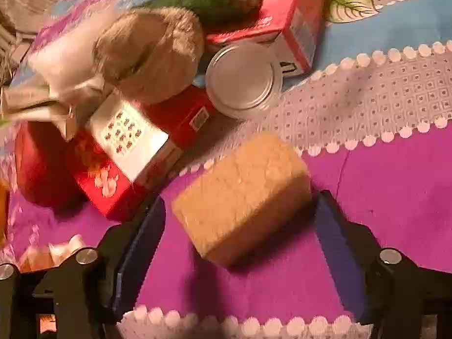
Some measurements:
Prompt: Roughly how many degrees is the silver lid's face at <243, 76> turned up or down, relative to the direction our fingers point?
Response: Down by 3 degrees

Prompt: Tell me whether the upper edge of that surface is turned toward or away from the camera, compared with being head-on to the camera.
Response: Toward the camera

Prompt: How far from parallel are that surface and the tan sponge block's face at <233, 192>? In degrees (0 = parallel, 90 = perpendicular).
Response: 55 degrees

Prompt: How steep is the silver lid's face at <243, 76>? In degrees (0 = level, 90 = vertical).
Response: 60 degrees

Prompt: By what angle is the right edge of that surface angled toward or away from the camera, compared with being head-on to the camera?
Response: Away from the camera by 7 degrees

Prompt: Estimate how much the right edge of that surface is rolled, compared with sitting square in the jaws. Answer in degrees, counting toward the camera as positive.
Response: -6

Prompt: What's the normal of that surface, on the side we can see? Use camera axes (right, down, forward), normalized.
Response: (0.06, 0.45, -0.89)

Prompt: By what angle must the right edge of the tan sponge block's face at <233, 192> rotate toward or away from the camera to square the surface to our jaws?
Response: Turn it away from the camera by 19 degrees

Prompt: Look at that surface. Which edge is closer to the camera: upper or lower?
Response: The lower edge

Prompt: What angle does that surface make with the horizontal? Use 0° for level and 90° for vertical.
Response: 7 degrees

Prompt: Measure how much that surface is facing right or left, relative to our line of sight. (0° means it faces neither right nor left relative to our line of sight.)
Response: Left by 21 degrees

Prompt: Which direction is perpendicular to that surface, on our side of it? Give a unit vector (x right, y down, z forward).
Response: (-0.36, -0.37, -0.86)

